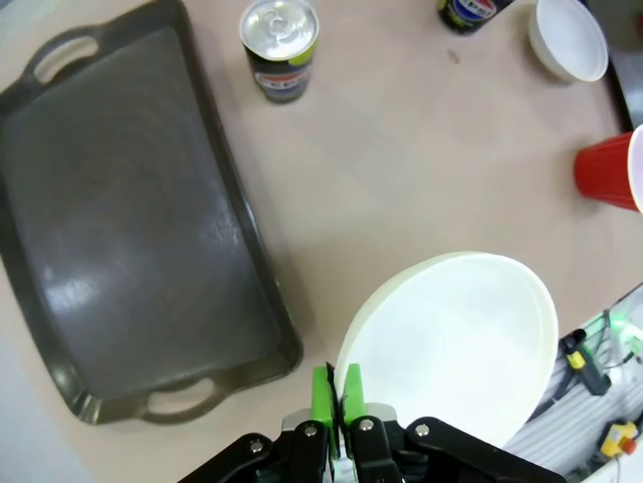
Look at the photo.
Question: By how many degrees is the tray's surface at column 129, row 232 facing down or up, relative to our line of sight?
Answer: Down by 7 degrees

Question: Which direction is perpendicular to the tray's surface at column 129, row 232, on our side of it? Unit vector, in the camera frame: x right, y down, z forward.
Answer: x=0.08, y=0.14, z=-0.99

